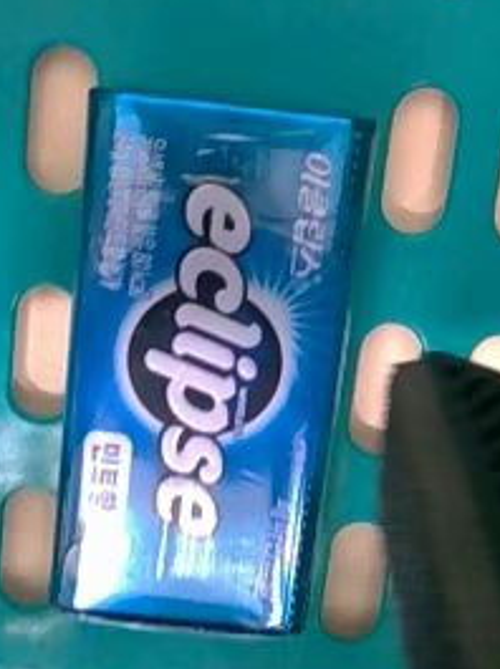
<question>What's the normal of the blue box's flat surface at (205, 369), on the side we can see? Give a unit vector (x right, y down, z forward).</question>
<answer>[0.01, 0.23, -0.97]</answer>
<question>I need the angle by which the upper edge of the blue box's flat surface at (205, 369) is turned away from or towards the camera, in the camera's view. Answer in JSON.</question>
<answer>{"direction": "towards", "degrees": 15}</answer>
